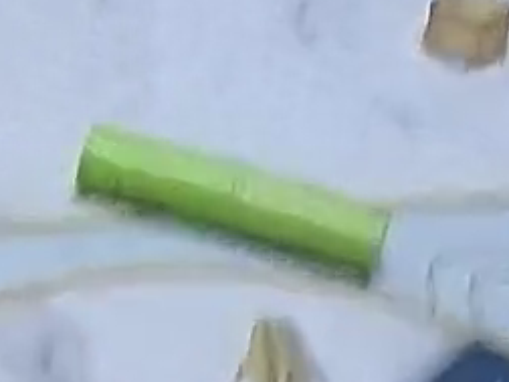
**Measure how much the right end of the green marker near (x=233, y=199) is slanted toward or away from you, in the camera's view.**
Toward me by 3 degrees.

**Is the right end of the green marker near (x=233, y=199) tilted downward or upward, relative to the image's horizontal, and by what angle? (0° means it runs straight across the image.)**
Downward by 17 degrees.

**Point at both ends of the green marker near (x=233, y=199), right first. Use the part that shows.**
(x=384, y=245) and (x=82, y=155)

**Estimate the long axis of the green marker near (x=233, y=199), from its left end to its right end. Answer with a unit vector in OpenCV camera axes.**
(0.96, 0.29, -0.05)

